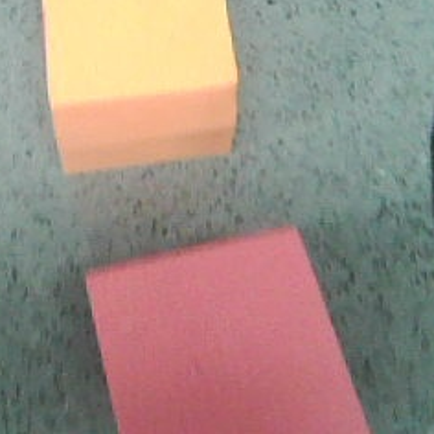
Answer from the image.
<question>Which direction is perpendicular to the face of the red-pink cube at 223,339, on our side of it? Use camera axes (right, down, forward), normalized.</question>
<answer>[0.06, -0.27, -0.96]</answer>
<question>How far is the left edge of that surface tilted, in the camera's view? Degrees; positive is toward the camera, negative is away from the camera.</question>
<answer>4</answer>
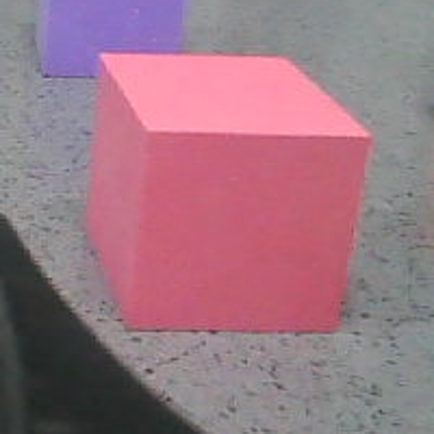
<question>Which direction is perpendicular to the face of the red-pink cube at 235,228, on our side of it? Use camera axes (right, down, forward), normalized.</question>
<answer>[0.26, 0.47, -0.84]</answer>
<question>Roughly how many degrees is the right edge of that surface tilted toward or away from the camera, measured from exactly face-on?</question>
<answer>Away by 18 deg.</answer>
